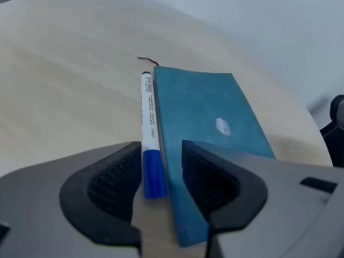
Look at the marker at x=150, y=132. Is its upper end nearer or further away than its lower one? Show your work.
Ends: upper x=146, y=71; lower x=156, y=198
Axis, lower to upper (right, down, forward): x=-0.16, y=-0.90, z=0.41
Result: further away
